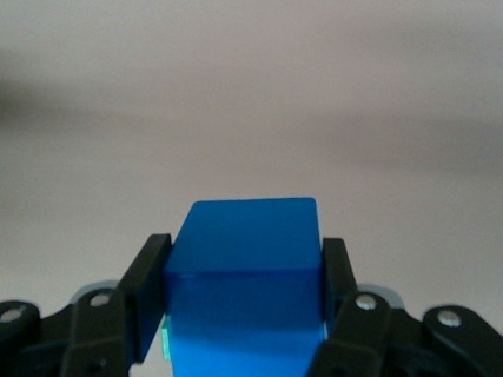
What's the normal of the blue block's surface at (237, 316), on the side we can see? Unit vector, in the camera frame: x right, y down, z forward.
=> x=-0.11, y=0.28, z=-0.95
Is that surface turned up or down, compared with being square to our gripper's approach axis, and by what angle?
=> 2 deg up.
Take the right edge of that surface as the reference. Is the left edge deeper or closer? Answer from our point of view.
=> Deeper.
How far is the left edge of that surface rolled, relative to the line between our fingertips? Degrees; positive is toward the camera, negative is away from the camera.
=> -3
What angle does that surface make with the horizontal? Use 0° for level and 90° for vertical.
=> 13 deg.
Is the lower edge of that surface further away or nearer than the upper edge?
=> Further away.
